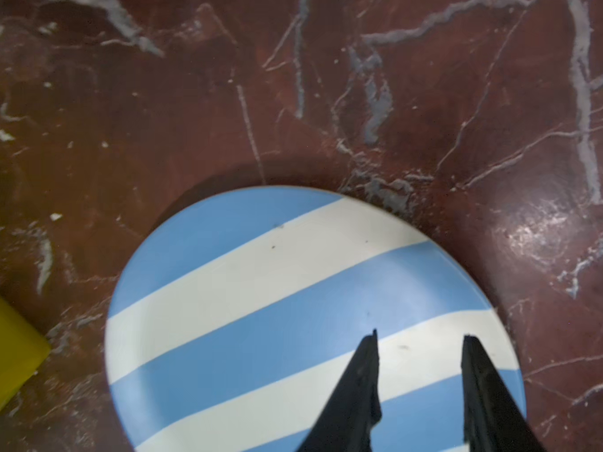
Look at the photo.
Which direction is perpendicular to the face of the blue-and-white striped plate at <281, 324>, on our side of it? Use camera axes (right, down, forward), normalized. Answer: [-0.44, 0.36, -0.82]
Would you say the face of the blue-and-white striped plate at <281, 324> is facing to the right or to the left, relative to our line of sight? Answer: left
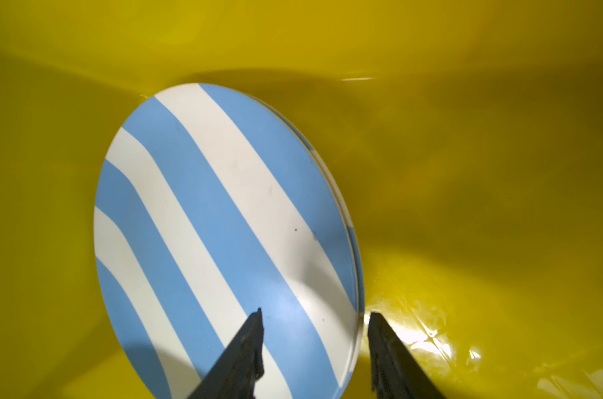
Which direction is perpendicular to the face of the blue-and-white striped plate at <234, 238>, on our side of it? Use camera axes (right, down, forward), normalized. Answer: [-0.43, 0.10, -0.90]
